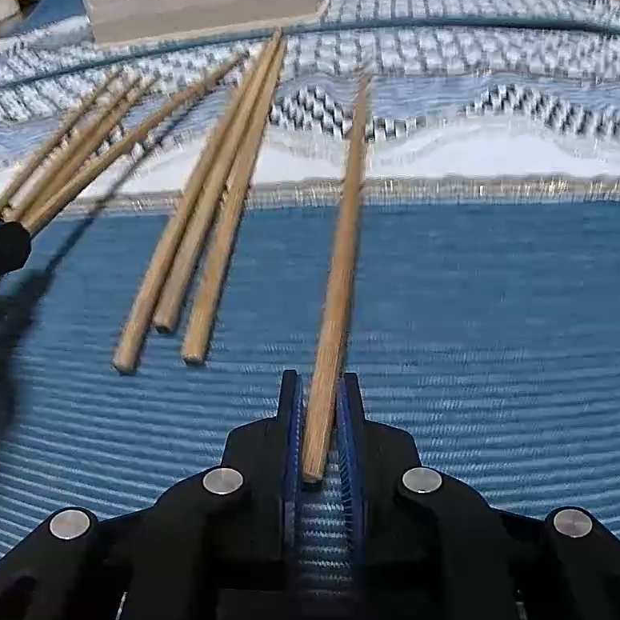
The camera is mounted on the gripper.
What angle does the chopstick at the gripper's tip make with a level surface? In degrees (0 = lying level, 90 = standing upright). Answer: 4 degrees
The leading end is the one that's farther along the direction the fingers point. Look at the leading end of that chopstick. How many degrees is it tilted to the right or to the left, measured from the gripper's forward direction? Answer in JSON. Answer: {"direction": "right", "degrees": 9}
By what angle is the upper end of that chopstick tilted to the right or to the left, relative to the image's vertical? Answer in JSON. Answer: {"direction": "right", "degrees": 8}
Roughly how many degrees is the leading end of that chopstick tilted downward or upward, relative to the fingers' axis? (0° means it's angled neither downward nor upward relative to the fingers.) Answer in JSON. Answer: {"direction": "up", "degrees": 32}
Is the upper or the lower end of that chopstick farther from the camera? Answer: Upper
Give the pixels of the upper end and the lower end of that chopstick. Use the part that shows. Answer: (366, 72) and (309, 483)
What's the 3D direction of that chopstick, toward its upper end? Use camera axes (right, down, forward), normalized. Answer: (0.14, -0.78, 0.60)
